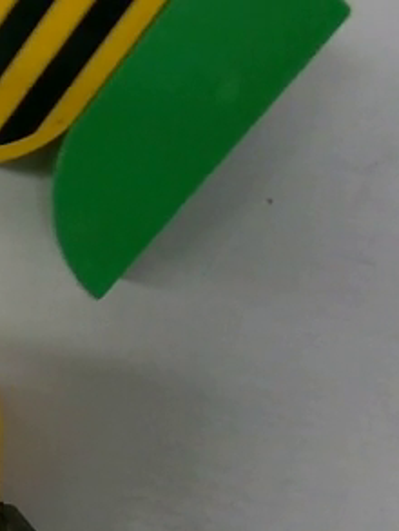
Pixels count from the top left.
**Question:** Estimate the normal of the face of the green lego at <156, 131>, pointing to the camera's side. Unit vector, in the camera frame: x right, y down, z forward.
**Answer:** [0.28, 0.18, -0.94]

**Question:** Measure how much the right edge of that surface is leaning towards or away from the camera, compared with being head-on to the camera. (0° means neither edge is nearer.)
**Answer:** 13° away

